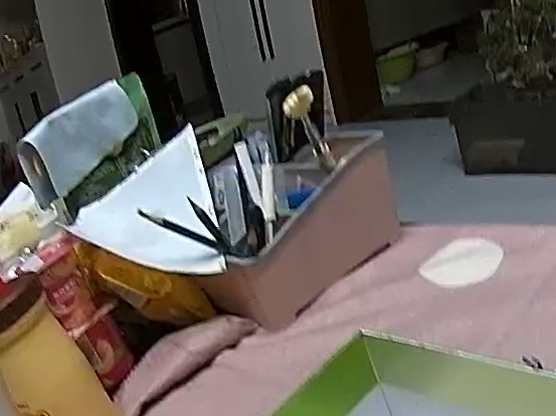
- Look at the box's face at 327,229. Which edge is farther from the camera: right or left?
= right
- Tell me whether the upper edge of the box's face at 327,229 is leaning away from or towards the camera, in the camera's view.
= towards
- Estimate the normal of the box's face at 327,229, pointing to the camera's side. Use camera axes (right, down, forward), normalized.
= (0.59, 0.11, -0.80)
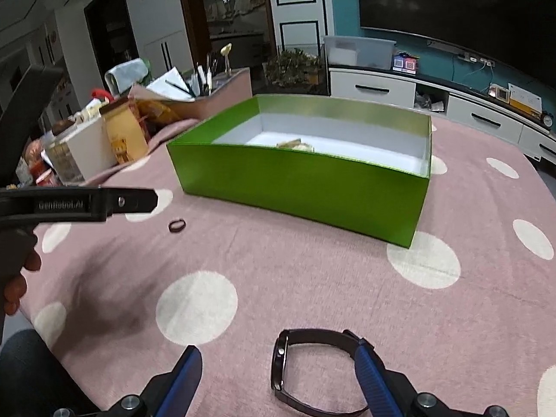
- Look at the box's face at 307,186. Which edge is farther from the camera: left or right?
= left
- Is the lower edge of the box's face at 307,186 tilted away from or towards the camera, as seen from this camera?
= away
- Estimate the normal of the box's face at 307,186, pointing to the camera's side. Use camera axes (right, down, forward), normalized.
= (-0.46, 0.57, -0.67)
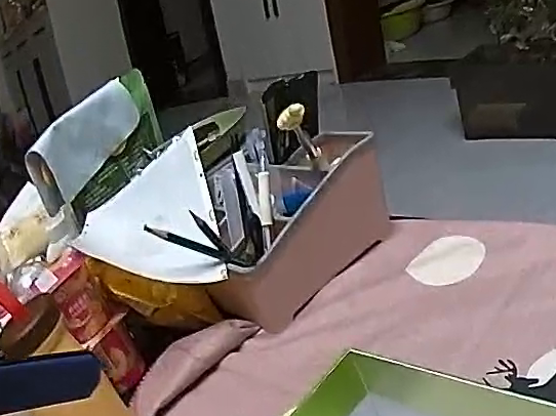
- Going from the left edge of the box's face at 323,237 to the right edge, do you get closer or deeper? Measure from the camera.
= deeper
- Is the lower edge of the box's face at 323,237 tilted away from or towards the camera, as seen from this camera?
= away
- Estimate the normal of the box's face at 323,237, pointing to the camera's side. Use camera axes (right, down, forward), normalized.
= (0.61, 0.17, -0.78)
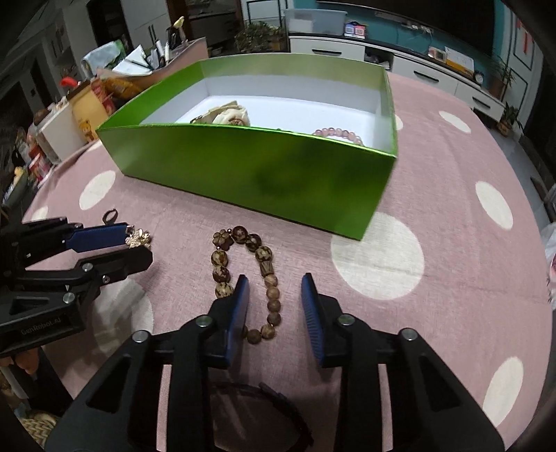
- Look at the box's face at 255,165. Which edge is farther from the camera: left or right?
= left
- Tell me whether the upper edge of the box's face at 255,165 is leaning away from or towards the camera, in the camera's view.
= towards
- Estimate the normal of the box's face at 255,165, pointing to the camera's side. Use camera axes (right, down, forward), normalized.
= (-0.37, 0.80, -0.48)
